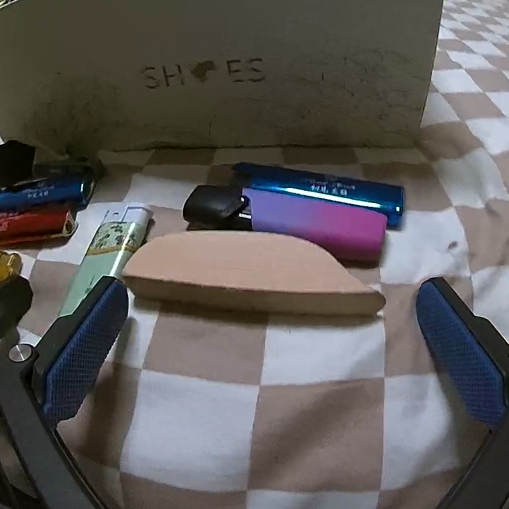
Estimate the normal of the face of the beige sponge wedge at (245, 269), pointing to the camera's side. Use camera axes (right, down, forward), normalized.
x=-0.10, y=-0.57, z=-0.82
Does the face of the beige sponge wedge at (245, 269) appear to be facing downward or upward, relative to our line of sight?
up
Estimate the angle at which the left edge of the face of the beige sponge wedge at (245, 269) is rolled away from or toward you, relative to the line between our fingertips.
away by 4°
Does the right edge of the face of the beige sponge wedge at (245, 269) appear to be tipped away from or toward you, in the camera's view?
toward
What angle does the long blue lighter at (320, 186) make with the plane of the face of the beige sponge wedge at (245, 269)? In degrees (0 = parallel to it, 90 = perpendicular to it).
1°
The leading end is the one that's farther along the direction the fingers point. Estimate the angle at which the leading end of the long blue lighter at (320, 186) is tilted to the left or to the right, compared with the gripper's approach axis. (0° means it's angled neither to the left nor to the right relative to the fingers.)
left by 70°
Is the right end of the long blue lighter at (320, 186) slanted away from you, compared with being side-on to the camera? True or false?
false
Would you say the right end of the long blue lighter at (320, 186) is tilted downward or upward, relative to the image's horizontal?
down
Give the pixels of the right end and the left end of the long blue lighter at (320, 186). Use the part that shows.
(406, 202) and (233, 171)
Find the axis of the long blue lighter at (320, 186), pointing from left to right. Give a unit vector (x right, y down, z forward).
x=0.92, y=0.24, z=-0.31
